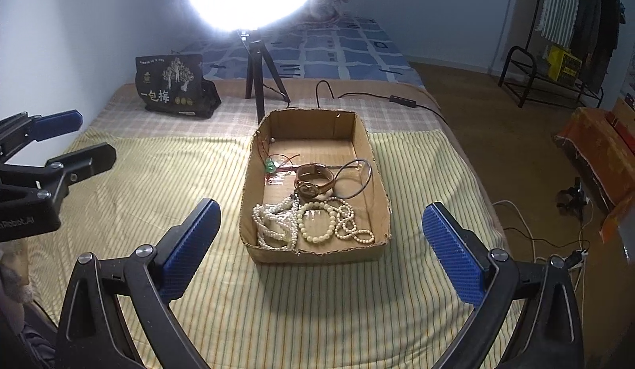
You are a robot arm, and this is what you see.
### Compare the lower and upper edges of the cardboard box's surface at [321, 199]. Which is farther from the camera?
The upper edge

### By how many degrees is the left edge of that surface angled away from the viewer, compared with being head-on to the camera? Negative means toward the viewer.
-2

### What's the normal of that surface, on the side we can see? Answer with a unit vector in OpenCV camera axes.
(0.02, -0.64, -0.77)

